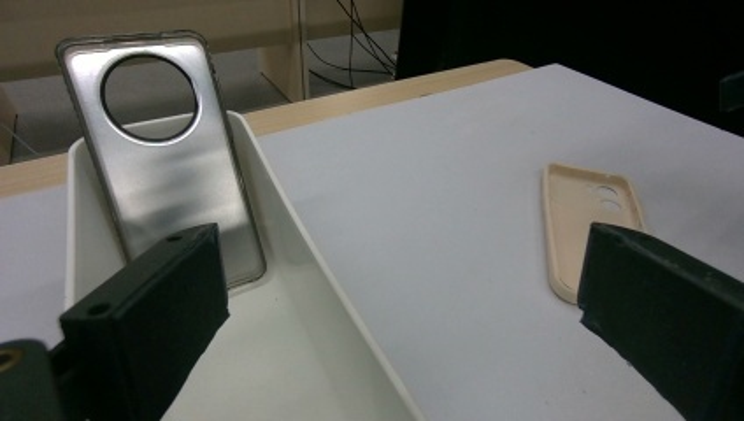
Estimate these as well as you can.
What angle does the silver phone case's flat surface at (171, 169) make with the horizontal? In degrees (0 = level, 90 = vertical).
53°
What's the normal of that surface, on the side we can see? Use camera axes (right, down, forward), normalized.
[0.42, 0.02, -0.91]
